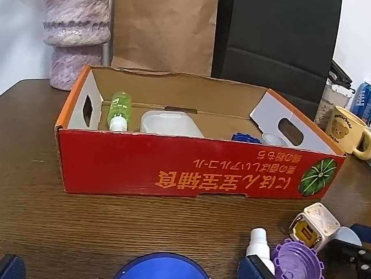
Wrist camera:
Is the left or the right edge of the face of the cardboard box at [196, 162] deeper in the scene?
the right edge
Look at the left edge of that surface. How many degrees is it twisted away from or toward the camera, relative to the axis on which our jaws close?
2 degrees toward the camera
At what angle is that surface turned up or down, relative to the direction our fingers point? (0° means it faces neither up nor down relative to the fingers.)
27 degrees down
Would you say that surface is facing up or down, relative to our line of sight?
down
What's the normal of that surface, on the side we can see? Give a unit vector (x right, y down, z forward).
(0.21, 0.55, -0.81)
